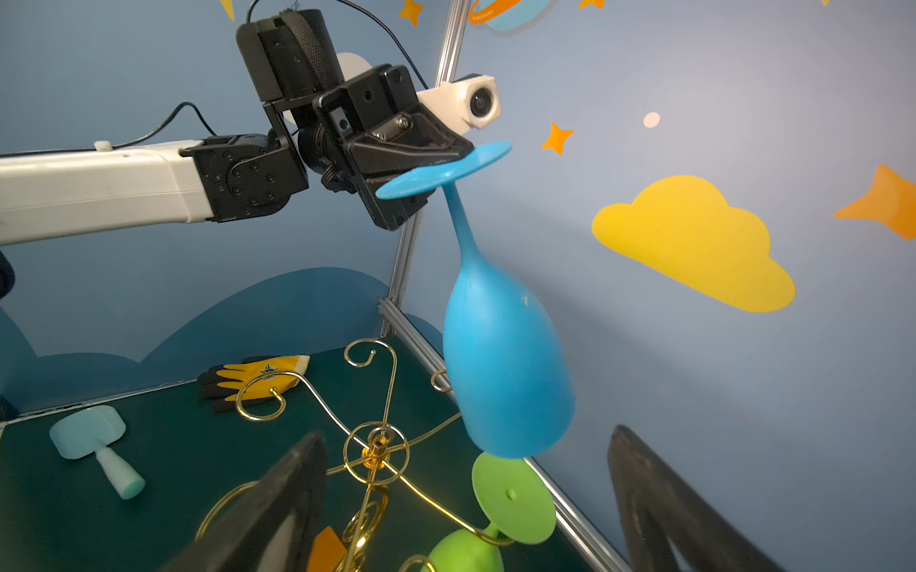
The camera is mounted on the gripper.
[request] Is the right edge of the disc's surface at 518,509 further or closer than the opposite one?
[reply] further
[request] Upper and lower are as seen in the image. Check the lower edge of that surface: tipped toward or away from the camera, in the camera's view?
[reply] toward the camera
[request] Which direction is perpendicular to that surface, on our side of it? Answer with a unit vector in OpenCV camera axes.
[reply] x=0.34, y=-0.86, z=-0.38
